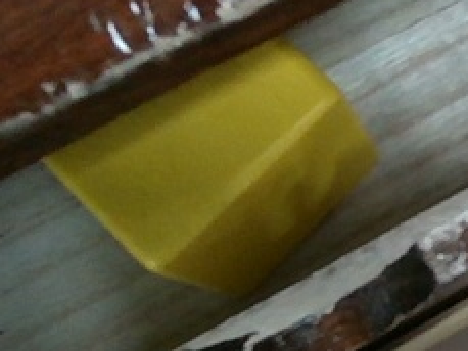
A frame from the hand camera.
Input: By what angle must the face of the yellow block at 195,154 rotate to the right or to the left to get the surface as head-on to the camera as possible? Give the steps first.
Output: Normal (right, down, forward): x=-0.15, y=-0.01, z=-0.99
Result: Turn it right by 11°.
